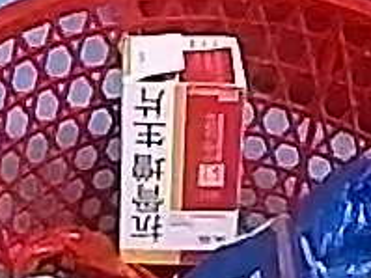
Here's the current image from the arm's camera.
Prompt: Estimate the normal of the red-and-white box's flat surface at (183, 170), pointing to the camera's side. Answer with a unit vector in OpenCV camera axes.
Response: [0.04, 0.45, -0.89]

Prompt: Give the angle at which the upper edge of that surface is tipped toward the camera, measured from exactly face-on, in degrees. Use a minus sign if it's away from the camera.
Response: 28

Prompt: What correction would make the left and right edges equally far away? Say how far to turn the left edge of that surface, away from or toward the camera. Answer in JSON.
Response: {"turn": "away", "degrees": 3}

